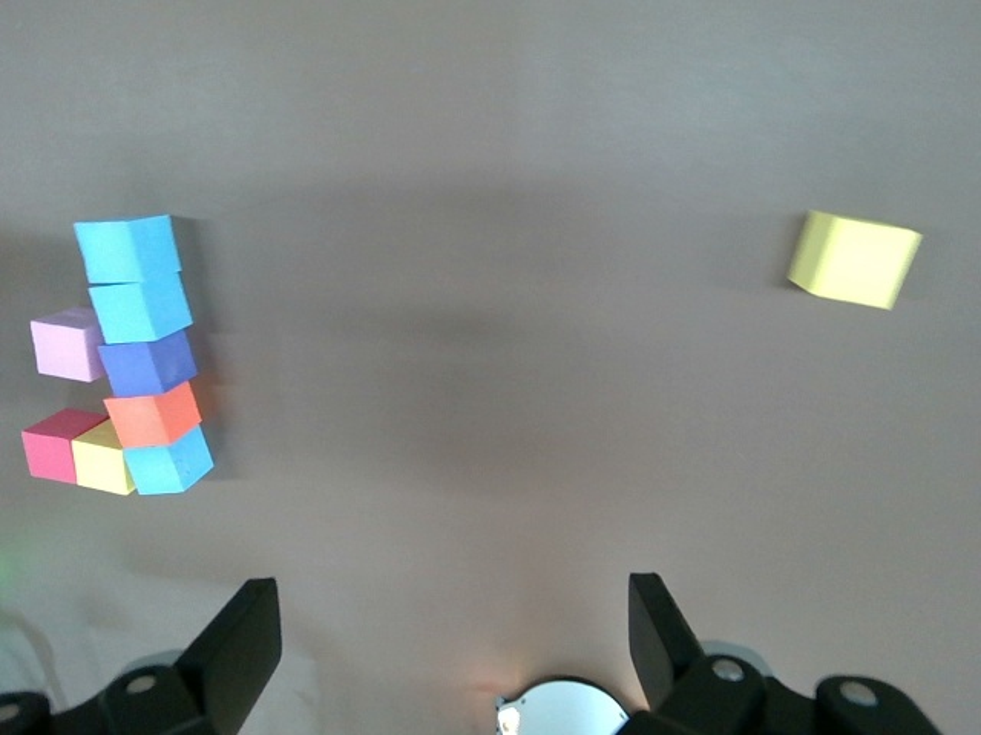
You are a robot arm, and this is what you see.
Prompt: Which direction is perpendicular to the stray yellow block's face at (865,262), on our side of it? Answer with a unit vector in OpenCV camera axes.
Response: (-0.18, 0.35, -0.92)

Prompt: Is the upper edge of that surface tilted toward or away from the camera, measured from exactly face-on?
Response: toward

